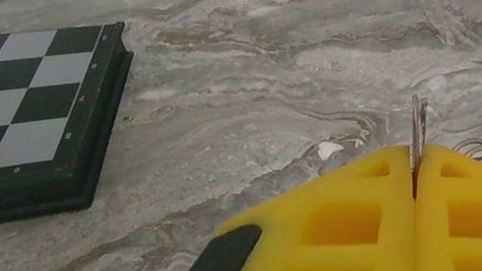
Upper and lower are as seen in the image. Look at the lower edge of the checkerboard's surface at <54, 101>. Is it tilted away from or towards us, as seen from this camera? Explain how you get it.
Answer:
Normal (right, down, forward): [-0.14, -0.64, -0.76]
Result: towards us
